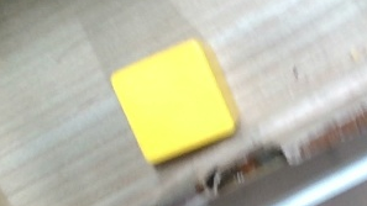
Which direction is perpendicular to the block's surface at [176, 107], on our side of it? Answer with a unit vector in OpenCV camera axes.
[-0.19, 0.08, -0.98]
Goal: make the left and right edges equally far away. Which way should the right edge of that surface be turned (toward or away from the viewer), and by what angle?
turn it 12 degrees away from the viewer
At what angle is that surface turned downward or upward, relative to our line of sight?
5 degrees downward
